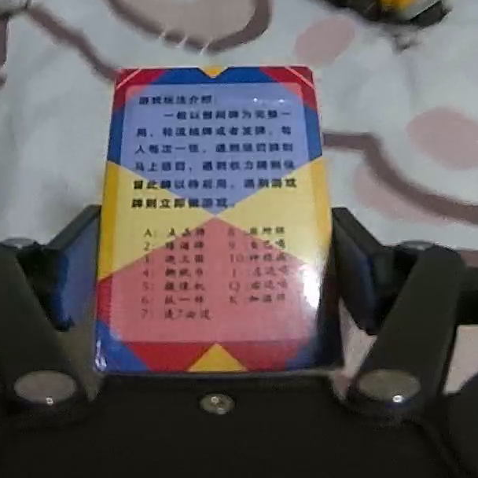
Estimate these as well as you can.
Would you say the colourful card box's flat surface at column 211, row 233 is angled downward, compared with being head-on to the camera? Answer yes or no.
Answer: no
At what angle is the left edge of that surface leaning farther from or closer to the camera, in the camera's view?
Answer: farther by 3 degrees
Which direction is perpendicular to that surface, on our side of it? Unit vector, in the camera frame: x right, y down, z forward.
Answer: [0.00, -0.36, -0.93]
